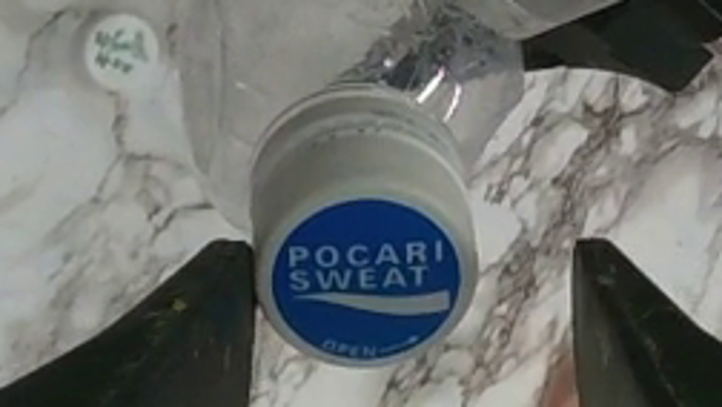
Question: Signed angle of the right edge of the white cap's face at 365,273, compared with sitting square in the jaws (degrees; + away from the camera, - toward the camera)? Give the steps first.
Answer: Normal (right, down, forward): x=0.02, y=0.47, z=-0.88
Line between the fingertips: x=1.00, y=-0.01, z=-0.09
Result: 5

